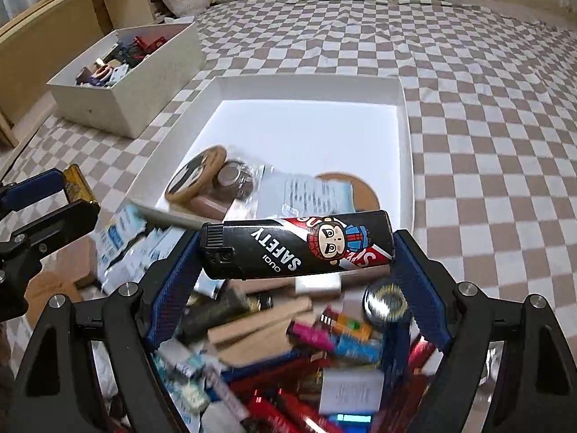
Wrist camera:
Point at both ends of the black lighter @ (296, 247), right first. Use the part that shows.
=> (393, 237) and (199, 251)
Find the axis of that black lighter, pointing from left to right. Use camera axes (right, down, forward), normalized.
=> (1.00, -0.07, 0.00)
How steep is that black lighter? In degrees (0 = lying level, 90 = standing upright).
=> 7 degrees.
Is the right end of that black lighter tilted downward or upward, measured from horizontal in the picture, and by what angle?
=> Up by 4 degrees.
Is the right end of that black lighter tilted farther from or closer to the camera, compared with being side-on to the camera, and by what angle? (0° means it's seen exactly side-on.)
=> Farther by 1 degree.
